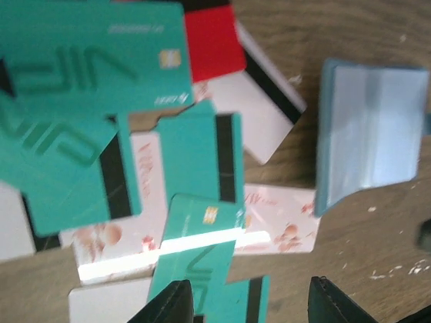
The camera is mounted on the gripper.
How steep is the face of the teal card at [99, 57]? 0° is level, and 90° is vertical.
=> 1 degree
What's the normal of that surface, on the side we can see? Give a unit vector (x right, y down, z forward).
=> [0.39, 0.17, -0.91]
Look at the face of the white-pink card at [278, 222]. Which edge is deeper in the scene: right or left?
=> the right edge
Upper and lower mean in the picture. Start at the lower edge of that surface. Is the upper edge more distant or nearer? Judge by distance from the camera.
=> nearer
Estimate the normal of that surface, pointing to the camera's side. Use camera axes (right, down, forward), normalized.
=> [0.38, 0.16, -0.91]
